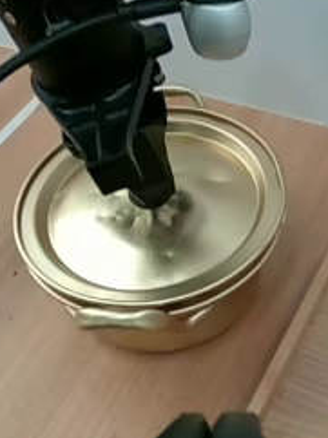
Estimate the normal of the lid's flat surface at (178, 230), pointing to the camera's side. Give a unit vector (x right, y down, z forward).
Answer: [-0.15, -0.70, -0.69]
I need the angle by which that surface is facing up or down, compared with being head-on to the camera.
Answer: up by 44 deg
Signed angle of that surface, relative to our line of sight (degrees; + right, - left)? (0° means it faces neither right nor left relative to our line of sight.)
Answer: -11
